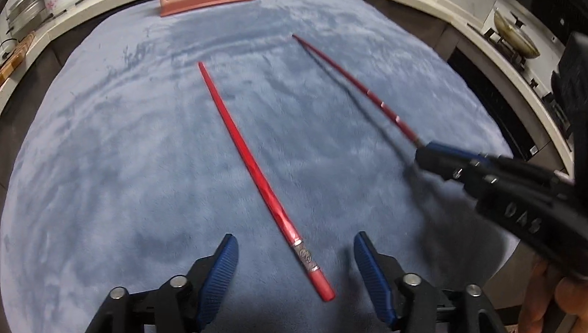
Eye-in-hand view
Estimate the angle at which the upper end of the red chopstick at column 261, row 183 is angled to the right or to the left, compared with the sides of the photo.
29 degrees left
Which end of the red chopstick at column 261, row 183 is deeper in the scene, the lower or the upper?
Upper
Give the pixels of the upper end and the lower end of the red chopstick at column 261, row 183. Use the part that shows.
column 199, row 61 and column 331, row 300
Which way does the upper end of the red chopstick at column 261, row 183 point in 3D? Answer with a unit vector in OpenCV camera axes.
[-0.50, -0.77, 0.40]
